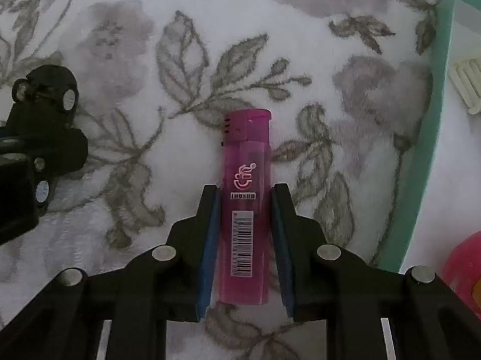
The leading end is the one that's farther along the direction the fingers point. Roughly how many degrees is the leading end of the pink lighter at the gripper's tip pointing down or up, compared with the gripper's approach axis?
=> up by 57°
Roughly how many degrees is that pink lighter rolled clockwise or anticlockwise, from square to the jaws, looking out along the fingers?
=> clockwise by 1°
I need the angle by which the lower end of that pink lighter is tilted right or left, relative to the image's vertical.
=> left by 1°
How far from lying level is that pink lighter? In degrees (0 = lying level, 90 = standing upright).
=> 2°
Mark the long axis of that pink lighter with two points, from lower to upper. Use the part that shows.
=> (243, 305) and (247, 108)
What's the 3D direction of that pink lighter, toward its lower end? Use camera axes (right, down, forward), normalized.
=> (-0.02, 0.99, -0.11)
